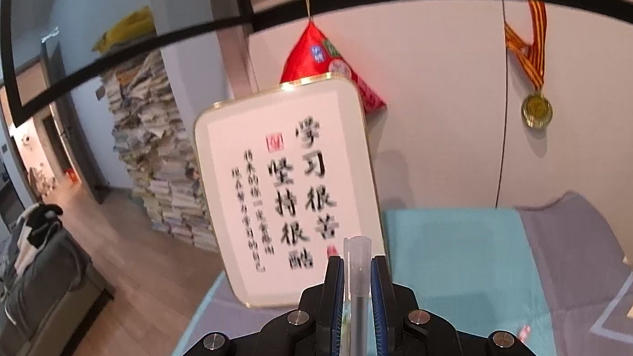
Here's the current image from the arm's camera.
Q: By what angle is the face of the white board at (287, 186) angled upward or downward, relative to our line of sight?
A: 8° down
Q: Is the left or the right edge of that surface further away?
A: left
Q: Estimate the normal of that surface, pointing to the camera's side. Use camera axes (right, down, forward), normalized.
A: [-0.16, 0.10, -0.98]
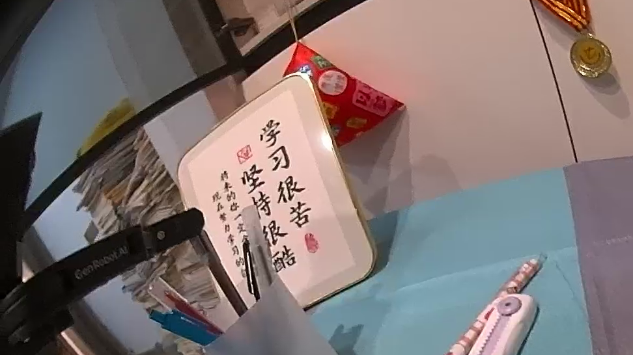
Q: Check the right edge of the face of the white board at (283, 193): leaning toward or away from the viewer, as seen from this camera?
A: toward
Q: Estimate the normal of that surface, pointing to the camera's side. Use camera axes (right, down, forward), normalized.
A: [-0.41, -0.10, -0.91]
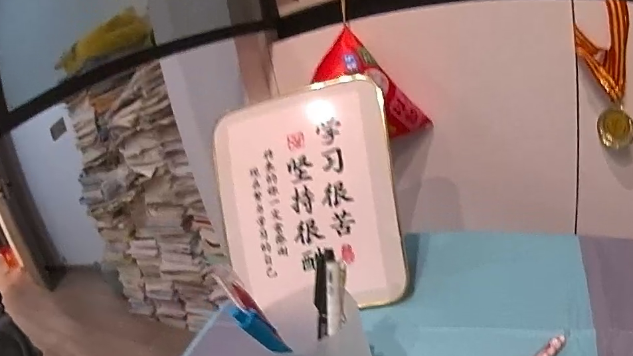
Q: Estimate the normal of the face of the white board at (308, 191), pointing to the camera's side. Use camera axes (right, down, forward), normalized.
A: [-0.28, -0.10, -0.95]
